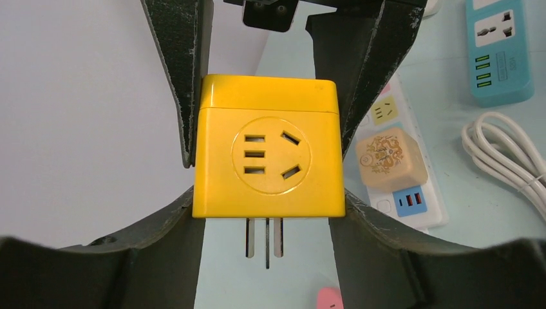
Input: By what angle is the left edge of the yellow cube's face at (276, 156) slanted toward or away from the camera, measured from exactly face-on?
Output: 8° toward the camera
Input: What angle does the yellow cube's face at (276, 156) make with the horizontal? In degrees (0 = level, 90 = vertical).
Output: 54°
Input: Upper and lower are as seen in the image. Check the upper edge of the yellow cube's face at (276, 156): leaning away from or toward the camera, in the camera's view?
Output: away from the camera
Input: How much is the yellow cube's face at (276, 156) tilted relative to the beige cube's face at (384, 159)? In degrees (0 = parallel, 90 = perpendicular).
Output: 51°
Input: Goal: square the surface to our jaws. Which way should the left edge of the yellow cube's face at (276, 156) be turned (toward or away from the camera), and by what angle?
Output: turn it 7° away from the camera
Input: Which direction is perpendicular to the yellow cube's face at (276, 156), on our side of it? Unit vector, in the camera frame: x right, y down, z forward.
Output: (0.12, -0.18, -0.98)
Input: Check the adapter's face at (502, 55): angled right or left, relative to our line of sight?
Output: left
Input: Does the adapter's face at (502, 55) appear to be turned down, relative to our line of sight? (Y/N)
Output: N
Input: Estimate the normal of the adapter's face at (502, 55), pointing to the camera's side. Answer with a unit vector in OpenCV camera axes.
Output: (-0.73, -0.24, -0.65)
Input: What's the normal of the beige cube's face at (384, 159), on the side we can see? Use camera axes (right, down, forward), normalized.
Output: (-0.69, -0.25, -0.68)
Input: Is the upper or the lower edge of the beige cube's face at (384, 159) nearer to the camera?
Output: the lower edge
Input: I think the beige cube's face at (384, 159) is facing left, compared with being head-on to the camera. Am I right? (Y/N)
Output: Y
